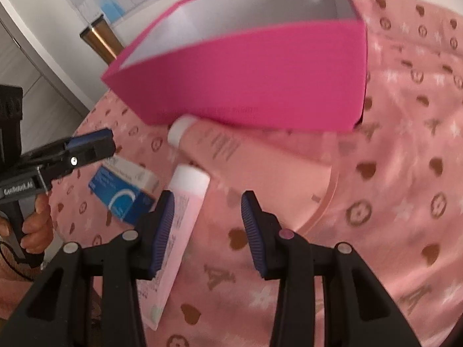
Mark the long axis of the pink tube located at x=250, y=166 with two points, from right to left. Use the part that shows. x=326, y=207 and x=172, y=125
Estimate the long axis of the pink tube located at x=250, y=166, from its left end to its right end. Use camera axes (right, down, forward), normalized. (0.79, 0.46, -0.41)
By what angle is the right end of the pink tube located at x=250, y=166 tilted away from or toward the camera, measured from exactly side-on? toward the camera by 25 deg
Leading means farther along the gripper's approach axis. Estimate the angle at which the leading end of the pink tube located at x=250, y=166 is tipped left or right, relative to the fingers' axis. left by 49 deg
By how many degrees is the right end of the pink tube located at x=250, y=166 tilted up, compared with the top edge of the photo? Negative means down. -28
